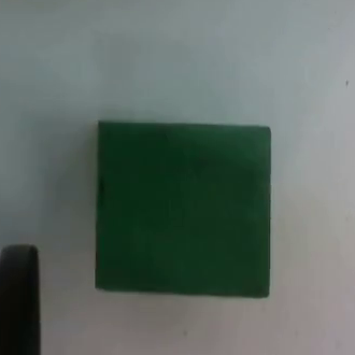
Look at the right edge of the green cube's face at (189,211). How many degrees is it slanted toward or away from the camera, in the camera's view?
6° away from the camera
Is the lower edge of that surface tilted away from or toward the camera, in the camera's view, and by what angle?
8° away from the camera
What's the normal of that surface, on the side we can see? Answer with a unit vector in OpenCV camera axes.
(0.09, 0.08, -0.99)
